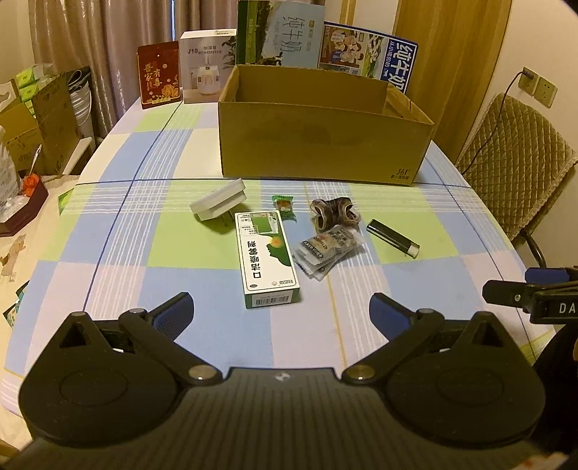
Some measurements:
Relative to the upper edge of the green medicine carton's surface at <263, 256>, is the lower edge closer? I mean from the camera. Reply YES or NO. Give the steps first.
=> Normal (right, down, forward): x=0.12, y=-0.67, z=-0.73
Result: YES
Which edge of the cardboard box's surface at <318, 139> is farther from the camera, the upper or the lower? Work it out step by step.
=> Normal (right, down, forward): x=0.06, y=0.78, z=-0.63
Result: lower
